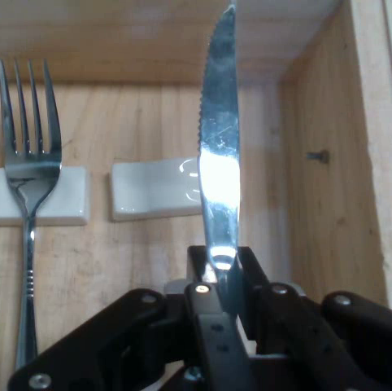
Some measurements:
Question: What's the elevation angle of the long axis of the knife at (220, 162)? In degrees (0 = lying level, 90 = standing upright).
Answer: 8 degrees

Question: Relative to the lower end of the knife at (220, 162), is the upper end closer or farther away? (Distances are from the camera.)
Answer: farther away

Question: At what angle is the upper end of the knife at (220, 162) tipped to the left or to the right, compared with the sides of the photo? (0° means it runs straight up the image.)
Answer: 1 degree to the left

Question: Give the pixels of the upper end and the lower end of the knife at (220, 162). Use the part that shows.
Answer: (219, 5) and (222, 312)

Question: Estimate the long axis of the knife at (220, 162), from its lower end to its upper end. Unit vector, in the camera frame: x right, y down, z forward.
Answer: (0.00, -0.98, 0.18)

